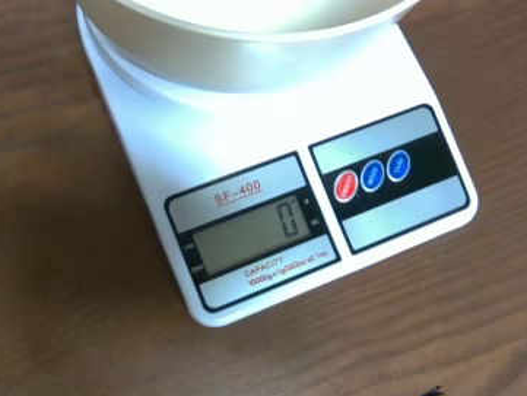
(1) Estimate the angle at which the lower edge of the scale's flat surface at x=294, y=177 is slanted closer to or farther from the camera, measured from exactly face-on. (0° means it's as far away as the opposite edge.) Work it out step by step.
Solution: Normal (right, down, forward): x=0.22, y=-0.24, z=-0.95
Result: closer to the camera by 17°
